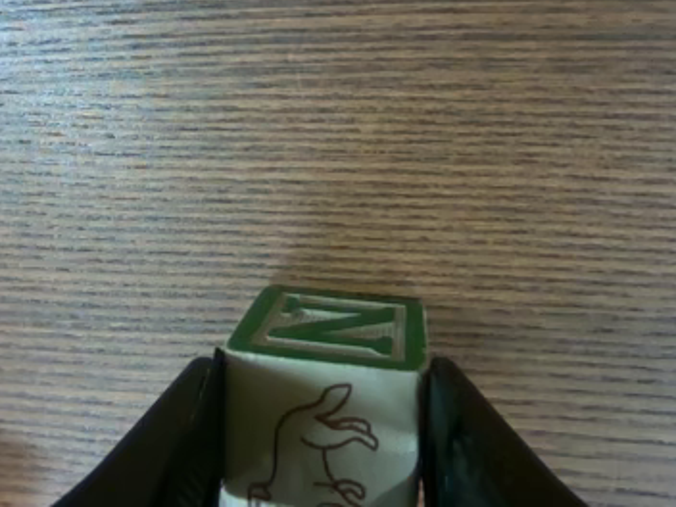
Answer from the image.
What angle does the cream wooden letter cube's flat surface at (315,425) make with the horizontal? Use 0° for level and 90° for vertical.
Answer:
1°
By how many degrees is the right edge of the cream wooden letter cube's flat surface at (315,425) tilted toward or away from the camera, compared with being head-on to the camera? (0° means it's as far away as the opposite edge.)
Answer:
9° toward
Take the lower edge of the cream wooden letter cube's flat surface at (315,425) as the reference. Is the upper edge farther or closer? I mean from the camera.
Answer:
closer
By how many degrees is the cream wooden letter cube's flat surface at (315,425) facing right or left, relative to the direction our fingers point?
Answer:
7° left
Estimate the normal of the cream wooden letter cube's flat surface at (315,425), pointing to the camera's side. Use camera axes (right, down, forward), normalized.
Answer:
x=-0.11, y=0.25, z=-0.96
